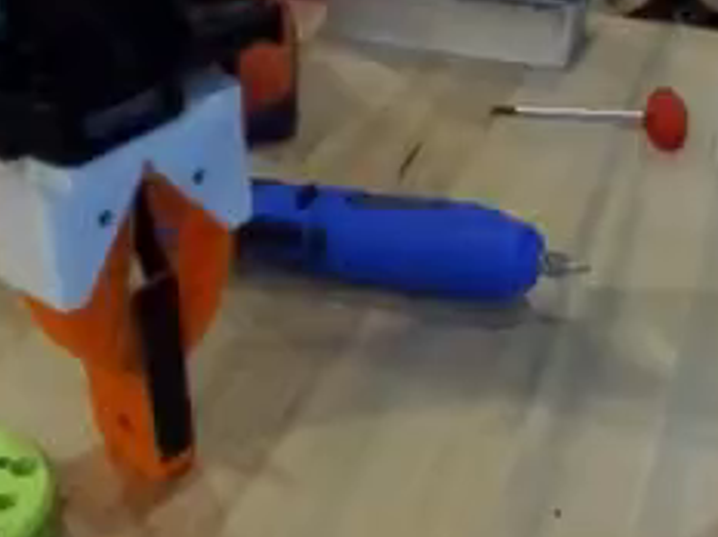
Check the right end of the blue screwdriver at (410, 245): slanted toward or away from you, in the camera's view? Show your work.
Ends: right (584, 269); left (239, 222)
Axis, left to right (right, down, forward): x=0.97, y=0.14, z=-0.19
Result: toward
